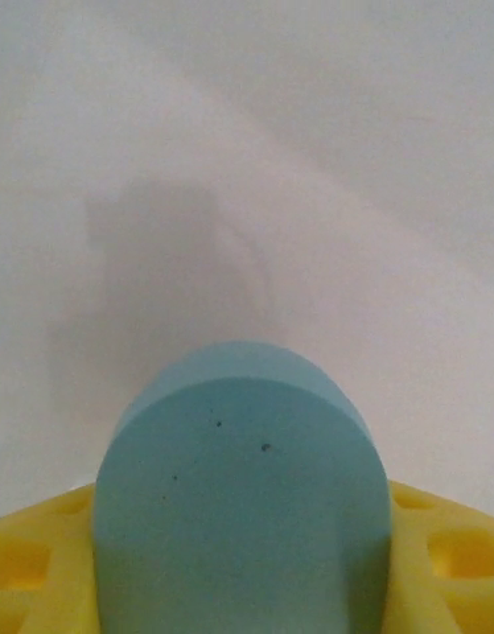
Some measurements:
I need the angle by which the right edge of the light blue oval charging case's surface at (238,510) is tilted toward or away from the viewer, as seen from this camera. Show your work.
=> Normal (right, down, forward): [0.06, 0.06, -1.00]
Result: Away by 2°.
